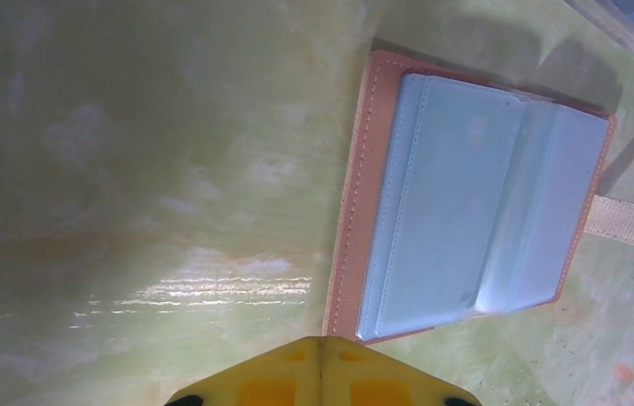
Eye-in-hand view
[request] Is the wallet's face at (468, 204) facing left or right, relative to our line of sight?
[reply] Right
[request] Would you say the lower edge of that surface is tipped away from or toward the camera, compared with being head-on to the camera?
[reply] Away from the camera
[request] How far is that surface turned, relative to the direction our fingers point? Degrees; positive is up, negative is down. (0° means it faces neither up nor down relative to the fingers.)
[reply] 10
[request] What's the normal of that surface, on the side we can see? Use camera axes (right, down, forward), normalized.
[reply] (0.45, 0.27, -0.85)
